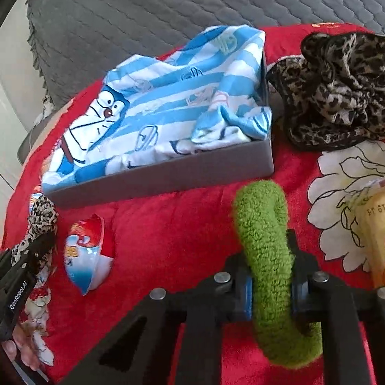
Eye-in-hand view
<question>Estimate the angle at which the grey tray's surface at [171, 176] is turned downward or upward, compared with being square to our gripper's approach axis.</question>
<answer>Down by 38°</answer>
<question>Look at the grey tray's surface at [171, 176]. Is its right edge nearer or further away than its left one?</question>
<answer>Nearer</answer>
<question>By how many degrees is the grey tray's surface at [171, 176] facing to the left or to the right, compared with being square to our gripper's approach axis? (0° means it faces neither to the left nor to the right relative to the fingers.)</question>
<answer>Right by 5°</answer>
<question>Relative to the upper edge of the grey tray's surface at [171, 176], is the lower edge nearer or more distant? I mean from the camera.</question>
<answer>More distant</answer>
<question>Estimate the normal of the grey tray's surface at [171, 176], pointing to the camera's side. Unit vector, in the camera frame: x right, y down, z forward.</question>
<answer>[-0.15, 0.82, -0.55]</answer>
